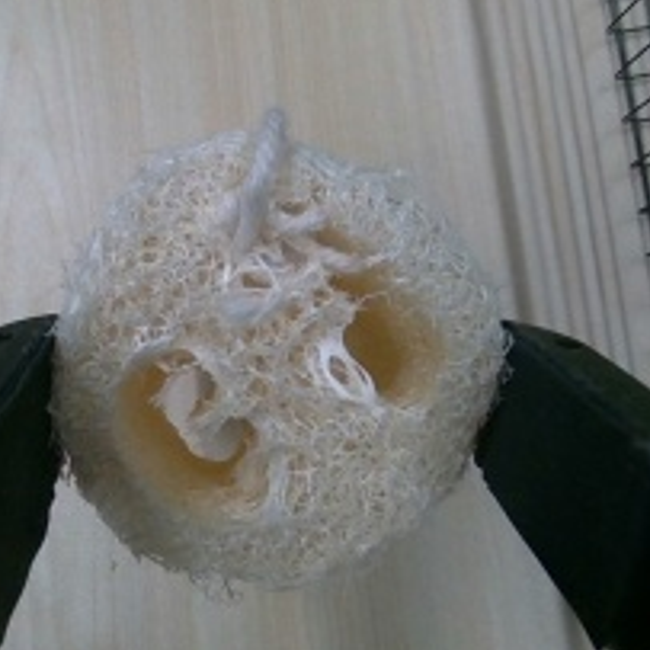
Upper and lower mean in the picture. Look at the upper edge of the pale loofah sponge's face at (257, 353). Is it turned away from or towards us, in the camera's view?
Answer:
Towards.
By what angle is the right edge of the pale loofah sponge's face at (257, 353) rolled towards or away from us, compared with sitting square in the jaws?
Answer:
4° towards.
